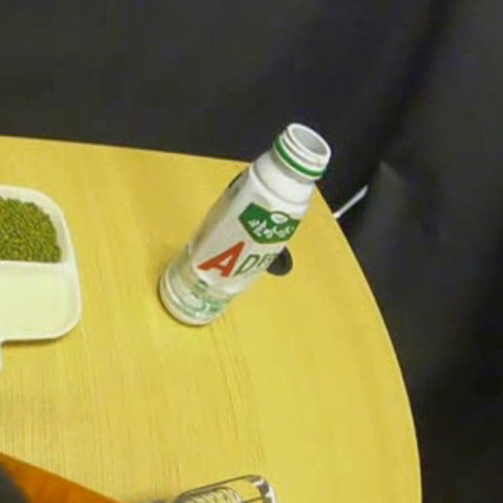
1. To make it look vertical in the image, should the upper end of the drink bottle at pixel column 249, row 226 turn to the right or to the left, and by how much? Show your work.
Ends: upper column 314, row 131; lower column 172, row 316
Result: Turn it 38° to the left.
